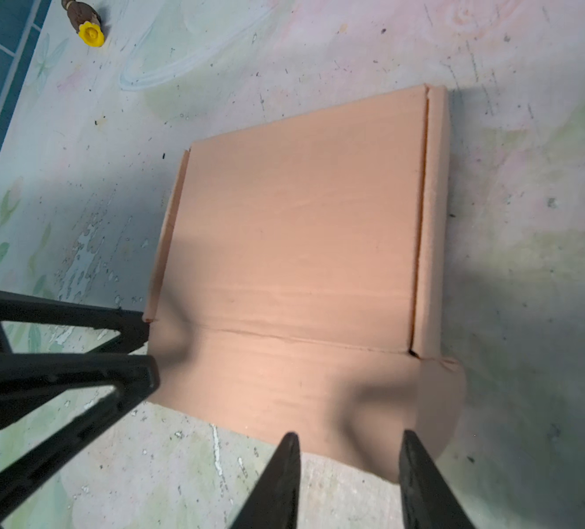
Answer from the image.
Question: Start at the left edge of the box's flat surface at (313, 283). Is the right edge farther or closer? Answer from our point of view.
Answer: Closer.

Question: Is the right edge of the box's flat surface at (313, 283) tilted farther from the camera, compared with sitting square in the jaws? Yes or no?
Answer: No.

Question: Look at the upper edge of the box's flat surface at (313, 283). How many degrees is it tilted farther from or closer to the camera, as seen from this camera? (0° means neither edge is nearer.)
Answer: 13 degrees farther from the camera.

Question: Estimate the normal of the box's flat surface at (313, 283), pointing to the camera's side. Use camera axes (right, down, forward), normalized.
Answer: (-0.57, -0.24, -0.79)

